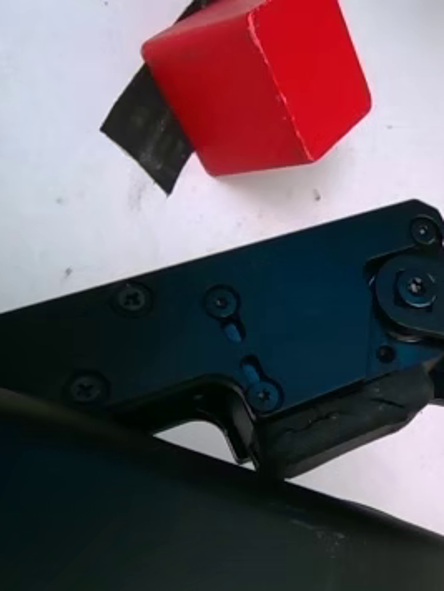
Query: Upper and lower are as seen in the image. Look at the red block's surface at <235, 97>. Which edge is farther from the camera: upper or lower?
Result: the lower edge
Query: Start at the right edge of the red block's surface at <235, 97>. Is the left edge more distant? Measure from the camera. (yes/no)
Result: yes
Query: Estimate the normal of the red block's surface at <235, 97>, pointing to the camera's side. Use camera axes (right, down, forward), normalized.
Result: x=-0.54, y=0.62, z=-0.56
